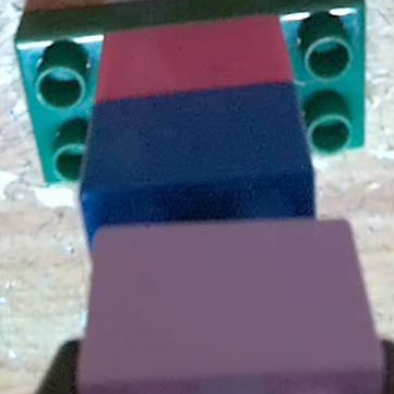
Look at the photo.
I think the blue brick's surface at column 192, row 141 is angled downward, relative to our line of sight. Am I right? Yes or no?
no

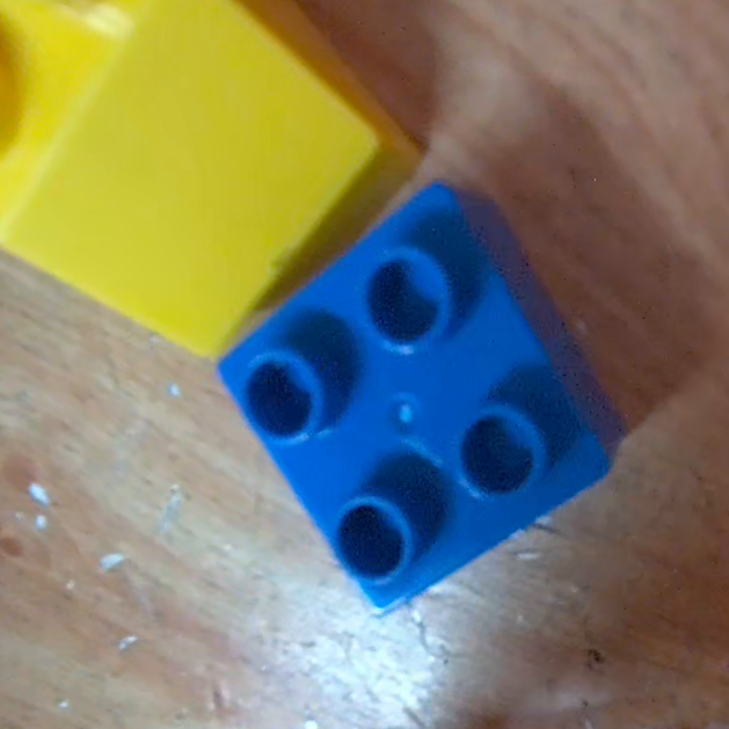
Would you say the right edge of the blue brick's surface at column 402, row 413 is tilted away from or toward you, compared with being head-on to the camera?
toward me

